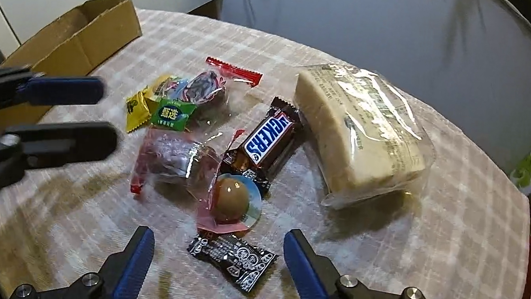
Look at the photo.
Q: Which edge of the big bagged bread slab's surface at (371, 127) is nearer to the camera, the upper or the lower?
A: Lower
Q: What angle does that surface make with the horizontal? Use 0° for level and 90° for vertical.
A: 5°
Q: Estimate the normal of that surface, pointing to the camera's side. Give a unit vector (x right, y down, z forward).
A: (-0.01, -0.55, -0.83)
